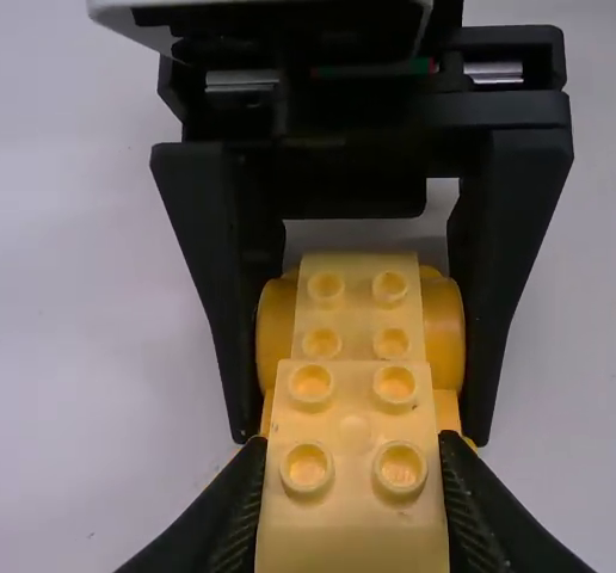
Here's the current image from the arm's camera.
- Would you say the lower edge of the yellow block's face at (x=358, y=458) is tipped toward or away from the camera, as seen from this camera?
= toward
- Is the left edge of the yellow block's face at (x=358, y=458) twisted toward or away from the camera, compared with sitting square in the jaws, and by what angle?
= 0 deg
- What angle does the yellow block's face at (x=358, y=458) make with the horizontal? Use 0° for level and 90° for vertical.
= 11 deg
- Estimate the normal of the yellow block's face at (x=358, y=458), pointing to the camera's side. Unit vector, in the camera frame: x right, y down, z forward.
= x=-0.07, y=-0.73, z=-0.68
